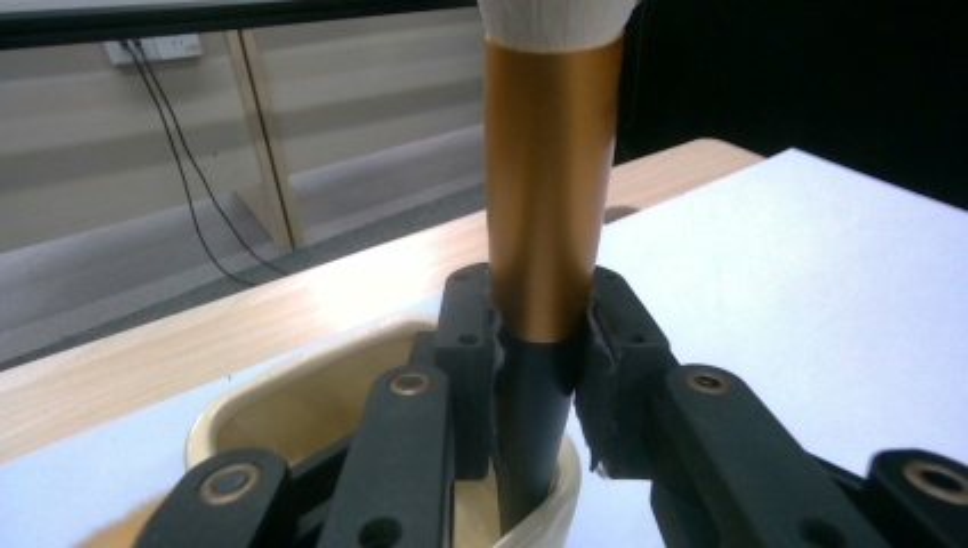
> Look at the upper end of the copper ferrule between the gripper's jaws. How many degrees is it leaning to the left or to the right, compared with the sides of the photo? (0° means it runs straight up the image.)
6 degrees to the right.
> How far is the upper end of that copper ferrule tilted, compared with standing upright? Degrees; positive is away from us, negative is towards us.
4
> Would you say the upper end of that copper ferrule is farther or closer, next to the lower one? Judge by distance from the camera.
Closer.
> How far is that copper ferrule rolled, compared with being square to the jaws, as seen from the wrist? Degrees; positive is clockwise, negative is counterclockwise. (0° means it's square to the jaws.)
2
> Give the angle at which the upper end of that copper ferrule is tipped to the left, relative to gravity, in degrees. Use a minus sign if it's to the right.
-3
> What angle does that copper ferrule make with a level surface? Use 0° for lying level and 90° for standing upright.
85 degrees.
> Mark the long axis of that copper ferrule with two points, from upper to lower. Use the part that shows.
<562, 37> and <528, 341>
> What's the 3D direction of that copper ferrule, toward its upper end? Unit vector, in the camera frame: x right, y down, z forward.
(0.04, -0.85, -0.52)
